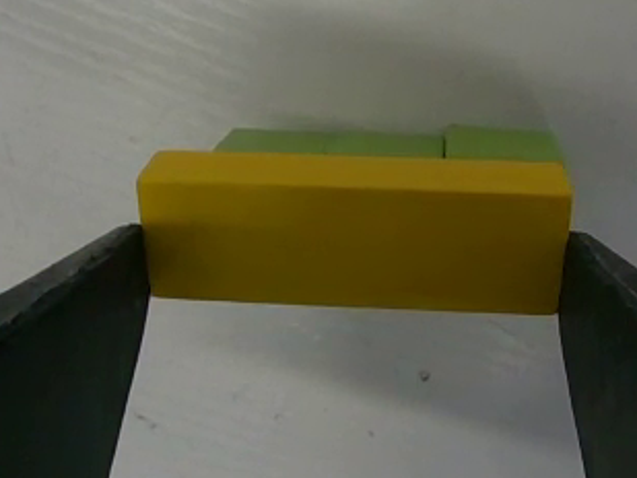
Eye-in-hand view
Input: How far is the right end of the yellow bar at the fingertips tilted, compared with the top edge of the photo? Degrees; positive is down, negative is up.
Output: 0
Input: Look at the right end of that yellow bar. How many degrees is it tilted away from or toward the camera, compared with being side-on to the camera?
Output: 7 degrees toward the camera.
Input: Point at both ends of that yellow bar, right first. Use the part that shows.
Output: <569, 233> and <136, 233>
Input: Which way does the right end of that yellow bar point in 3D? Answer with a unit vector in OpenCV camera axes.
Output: [0.99, 0.01, -0.15]
